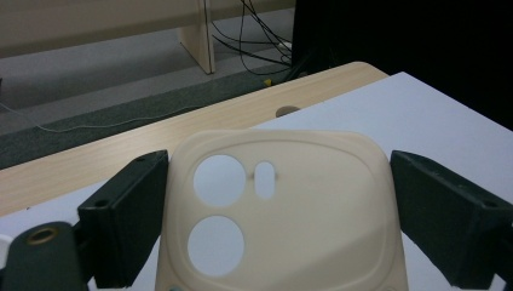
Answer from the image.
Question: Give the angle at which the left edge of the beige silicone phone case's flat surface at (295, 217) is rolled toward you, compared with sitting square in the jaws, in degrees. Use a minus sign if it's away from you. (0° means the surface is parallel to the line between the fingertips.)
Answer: -2

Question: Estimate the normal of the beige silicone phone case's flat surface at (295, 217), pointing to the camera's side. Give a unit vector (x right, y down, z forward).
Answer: [-0.03, -0.22, -0.97]

